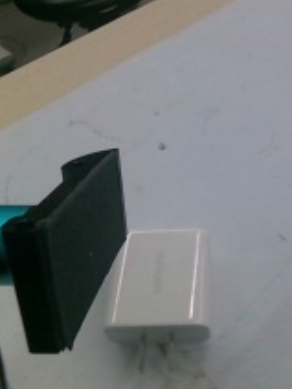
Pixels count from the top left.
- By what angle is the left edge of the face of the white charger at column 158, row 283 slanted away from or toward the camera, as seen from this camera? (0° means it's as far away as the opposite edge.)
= 7 degrees away from the camera
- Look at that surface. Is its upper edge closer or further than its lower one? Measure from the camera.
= further
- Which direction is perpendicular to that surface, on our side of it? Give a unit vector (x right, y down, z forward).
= x=-0.13, y=-0.59, z=-0.80
